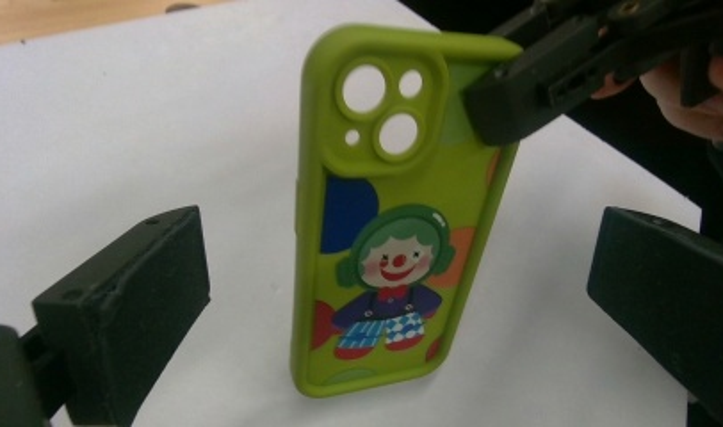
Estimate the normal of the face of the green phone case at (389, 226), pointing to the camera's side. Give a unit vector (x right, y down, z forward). (0.31, 0.51, -0.81)
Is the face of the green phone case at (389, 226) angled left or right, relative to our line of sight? right
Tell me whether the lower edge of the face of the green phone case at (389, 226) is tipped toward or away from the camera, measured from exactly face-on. away from the camera
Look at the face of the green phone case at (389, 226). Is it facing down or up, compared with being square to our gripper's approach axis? down
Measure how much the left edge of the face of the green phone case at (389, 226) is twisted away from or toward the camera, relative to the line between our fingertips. 17° toward the camera
